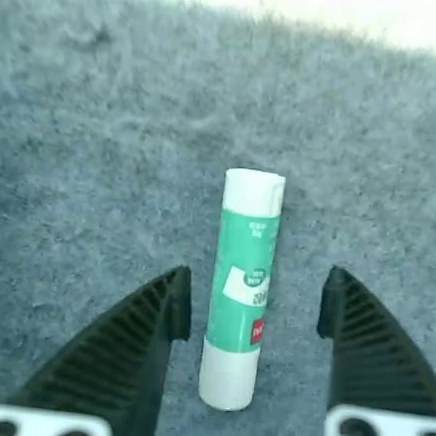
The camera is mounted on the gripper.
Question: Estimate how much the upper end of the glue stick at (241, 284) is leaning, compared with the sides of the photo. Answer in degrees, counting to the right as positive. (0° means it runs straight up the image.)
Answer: 8

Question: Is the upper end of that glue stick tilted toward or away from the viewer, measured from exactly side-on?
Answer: Toward.

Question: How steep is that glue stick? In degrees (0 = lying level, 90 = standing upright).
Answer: 6 deg.

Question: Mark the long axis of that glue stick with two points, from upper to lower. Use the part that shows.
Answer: (258, 170) and (223, 410)

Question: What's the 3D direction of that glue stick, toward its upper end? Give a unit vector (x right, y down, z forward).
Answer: [0.12, -0.95, -0.29]

